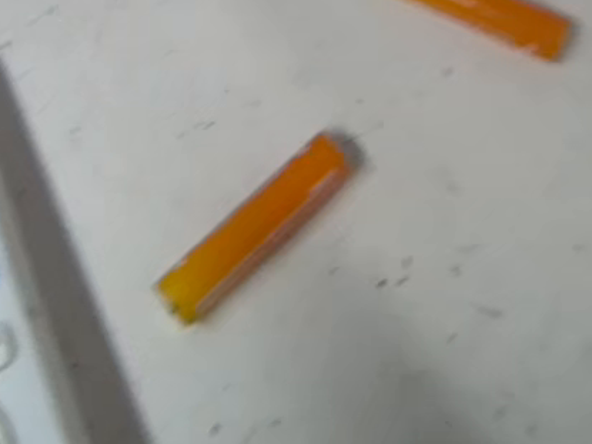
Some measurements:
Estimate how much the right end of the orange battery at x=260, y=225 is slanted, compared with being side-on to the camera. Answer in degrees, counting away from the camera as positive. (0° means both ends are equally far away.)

3

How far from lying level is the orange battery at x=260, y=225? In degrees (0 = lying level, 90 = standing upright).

0°.

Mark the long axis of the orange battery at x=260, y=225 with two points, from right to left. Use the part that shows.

x=345, y=146 and x=171, y=308

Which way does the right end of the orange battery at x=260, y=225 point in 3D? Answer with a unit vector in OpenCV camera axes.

x=0.76, y=-0.64, z=0.08

